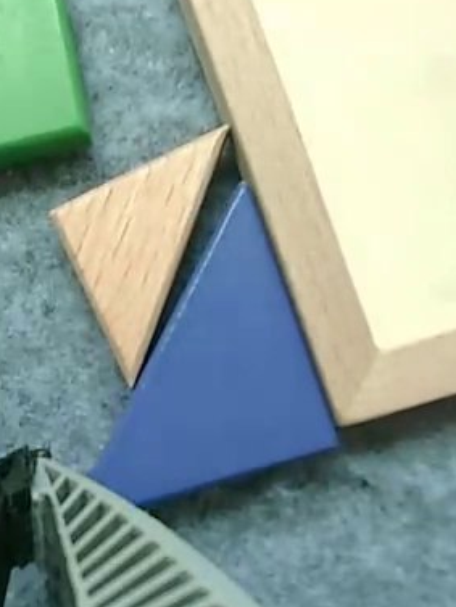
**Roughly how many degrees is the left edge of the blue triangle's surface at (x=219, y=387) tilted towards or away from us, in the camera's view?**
Towards by 6°

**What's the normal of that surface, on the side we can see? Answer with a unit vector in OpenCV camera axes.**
[0.12, -0.17, -0.98]

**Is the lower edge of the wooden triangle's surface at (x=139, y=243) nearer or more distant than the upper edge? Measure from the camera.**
Nearer

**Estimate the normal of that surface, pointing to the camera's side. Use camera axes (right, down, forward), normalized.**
[0.12, -0.17, -0.98]

